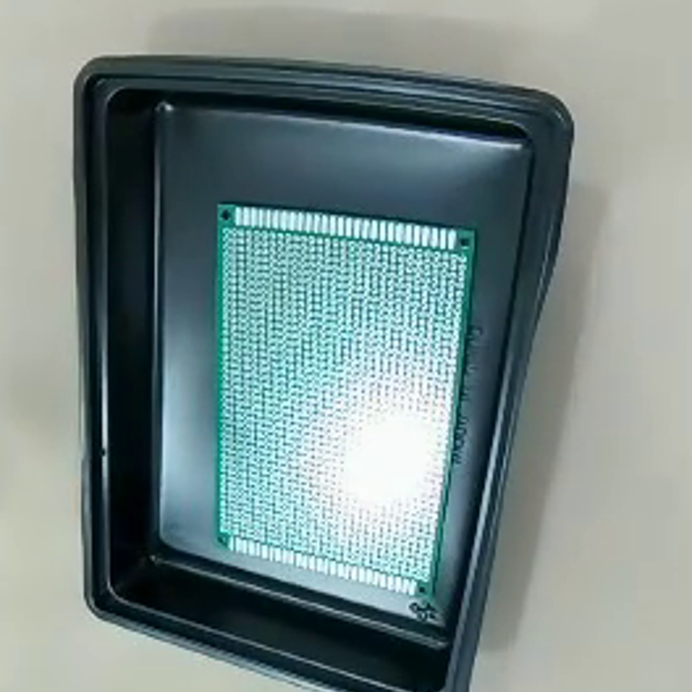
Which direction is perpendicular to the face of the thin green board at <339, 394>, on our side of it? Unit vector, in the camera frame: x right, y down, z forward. (-0.32, 0.26, -0.91)
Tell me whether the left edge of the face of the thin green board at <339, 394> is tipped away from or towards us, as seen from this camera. Away
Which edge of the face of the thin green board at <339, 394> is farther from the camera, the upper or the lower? Lower
